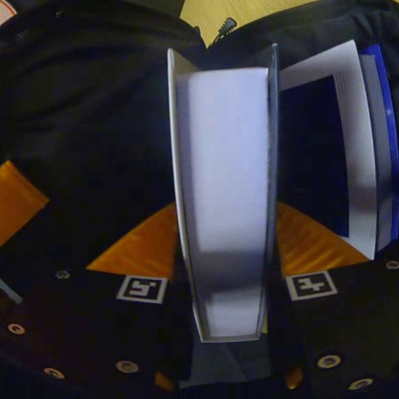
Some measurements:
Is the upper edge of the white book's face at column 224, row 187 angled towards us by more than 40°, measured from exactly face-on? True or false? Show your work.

Normal (right, down, forward): [-0.18, 0.31, -0.94]
Result: false

